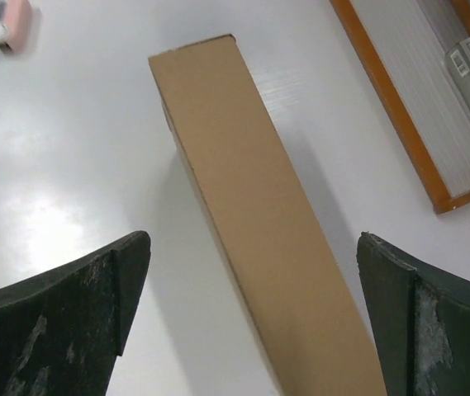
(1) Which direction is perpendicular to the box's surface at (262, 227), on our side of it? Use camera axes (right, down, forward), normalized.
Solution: [0.05, -0.23, -0.97]
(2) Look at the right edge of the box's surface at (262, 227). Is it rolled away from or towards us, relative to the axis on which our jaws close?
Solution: Away.
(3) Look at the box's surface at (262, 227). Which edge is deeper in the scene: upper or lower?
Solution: Upper.
